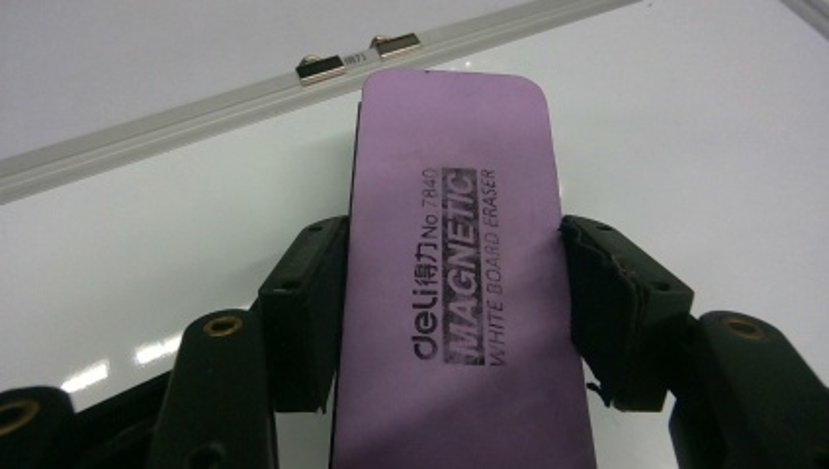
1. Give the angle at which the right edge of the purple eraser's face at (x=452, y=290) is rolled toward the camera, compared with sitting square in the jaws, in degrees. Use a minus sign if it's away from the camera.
-4
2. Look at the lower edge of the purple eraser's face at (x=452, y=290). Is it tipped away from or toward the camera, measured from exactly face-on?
toward the camera
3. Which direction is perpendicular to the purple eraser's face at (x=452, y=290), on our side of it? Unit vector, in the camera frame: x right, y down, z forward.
(0.07, -0.38, -0.92)
